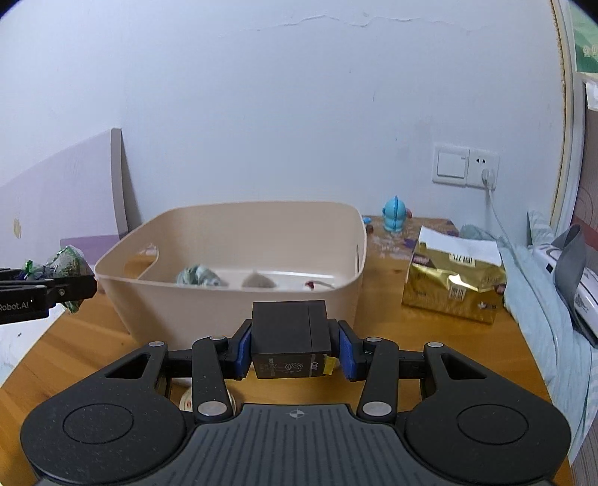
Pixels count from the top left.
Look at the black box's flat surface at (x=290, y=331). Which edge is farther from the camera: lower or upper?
The upper edge.
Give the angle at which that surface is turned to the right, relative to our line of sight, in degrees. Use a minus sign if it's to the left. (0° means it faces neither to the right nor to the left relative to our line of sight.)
-1
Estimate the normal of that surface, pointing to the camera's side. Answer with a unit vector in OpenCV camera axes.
[0.01, -0.75, -0.67]
